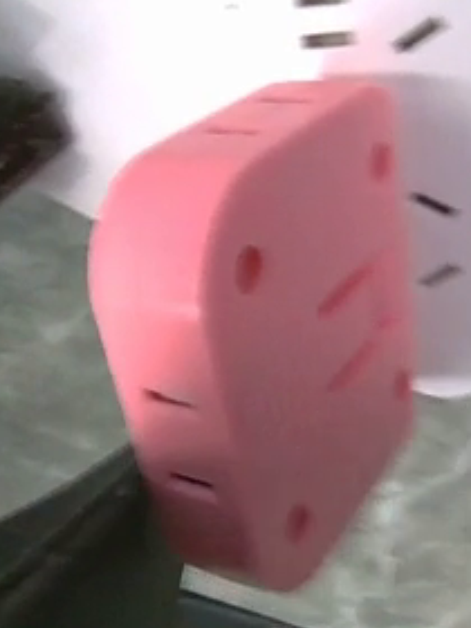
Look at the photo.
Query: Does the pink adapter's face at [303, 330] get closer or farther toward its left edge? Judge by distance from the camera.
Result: closer
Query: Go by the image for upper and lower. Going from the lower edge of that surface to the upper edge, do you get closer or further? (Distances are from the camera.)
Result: closer
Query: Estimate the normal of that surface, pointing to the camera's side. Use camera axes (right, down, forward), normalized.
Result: x=0.80, y=0.15, z=-0.58
